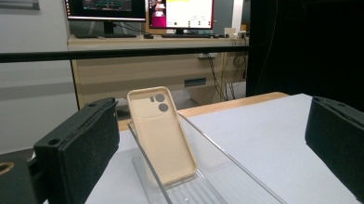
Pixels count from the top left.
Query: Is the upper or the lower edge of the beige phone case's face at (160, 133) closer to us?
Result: lower
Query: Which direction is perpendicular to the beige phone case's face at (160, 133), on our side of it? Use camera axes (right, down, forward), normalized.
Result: x=0.18, y=-0.53, z=-0.83
